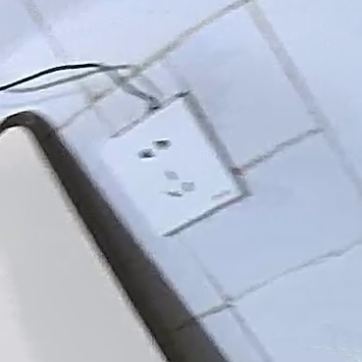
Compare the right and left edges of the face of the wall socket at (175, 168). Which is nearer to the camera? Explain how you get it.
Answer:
Normal (right, down, forward): x=-0.39, y=0.38, z=-0.84
Result: the right edge
